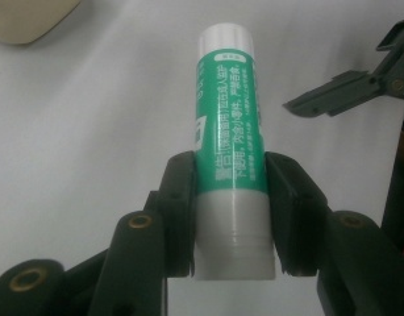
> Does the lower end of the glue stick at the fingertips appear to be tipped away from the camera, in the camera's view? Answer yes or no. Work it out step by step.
Ends: lower (235, 278); upper (223, 23)
Axis, upper to lower (right, down, forward): [0.00, 0.92, -0.40]
Result: no
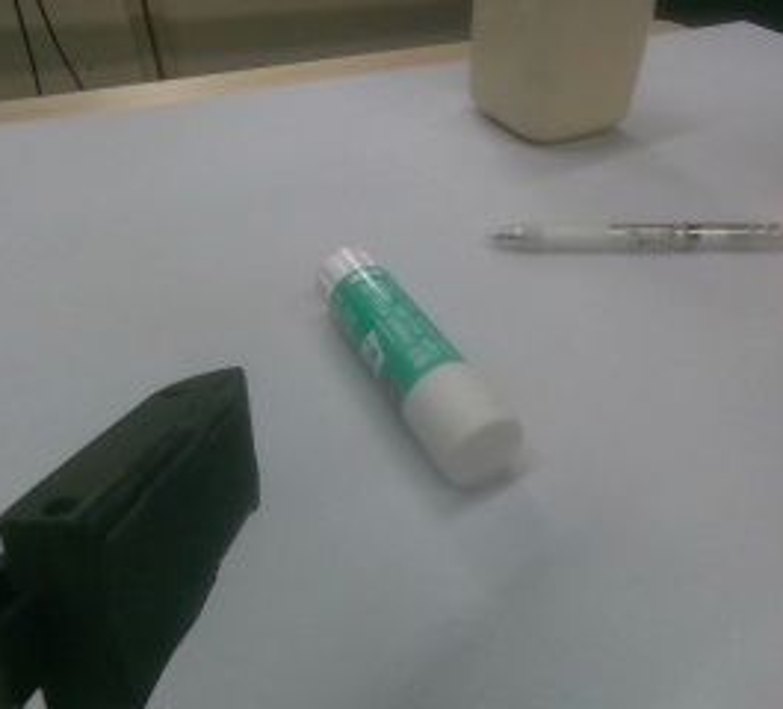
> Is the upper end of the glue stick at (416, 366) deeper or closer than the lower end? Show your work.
Ends: upper (330, 257); lower (502, 472)
Axis, lower to upper (right, down, forward): [-0.46, -0.60, 0.66]
Result: deeper
